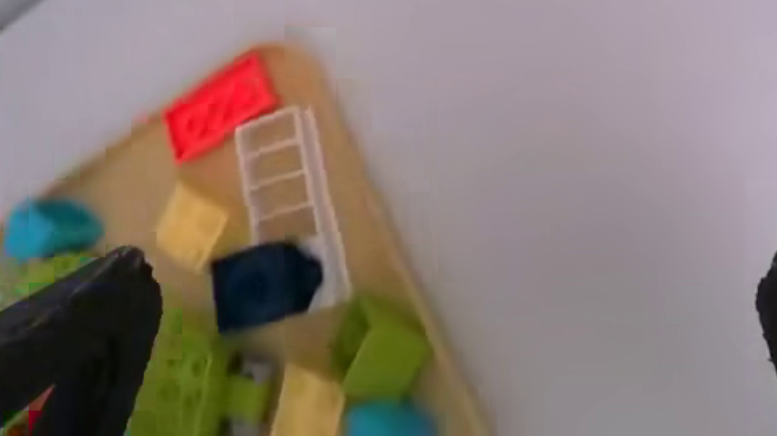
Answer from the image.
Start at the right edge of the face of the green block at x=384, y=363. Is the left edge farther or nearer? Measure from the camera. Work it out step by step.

Normal (right, down, forward): (0.21, 0.30, -0.93)
Result: nearer

